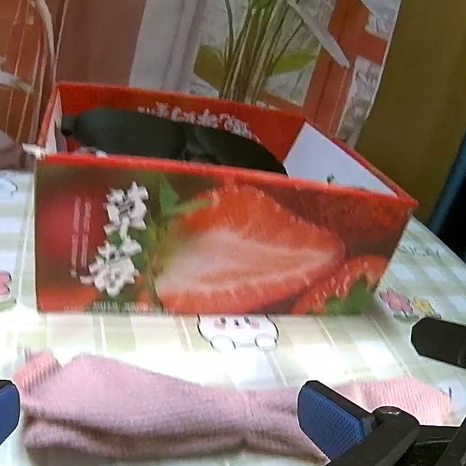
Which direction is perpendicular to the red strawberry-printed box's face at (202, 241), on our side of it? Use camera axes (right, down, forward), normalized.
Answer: (0.29, 0.53, -0.80)
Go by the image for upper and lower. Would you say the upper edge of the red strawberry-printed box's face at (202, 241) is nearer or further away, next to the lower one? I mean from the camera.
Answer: nearer
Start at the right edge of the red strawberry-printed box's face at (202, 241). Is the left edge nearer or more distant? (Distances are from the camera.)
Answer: nearer
